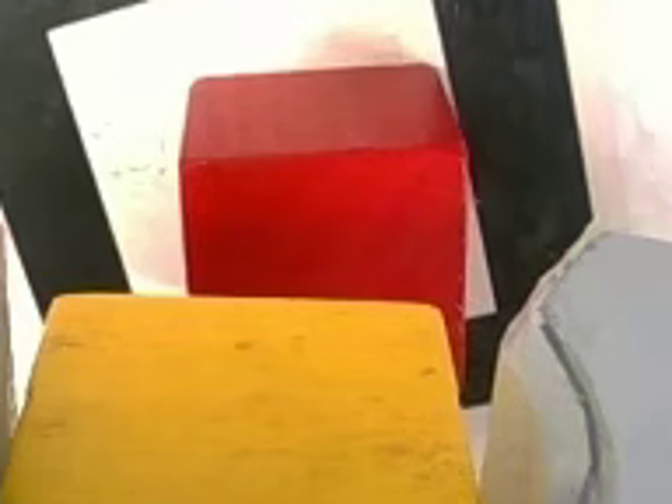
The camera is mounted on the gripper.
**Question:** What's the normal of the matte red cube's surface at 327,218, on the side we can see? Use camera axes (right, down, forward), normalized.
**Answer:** x=0.06, y=0.42, z=-0.91

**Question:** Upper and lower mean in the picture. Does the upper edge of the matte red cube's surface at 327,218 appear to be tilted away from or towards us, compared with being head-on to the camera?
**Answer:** towards

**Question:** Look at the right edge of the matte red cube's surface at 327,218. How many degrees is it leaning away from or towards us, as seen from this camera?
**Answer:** 3 deg away

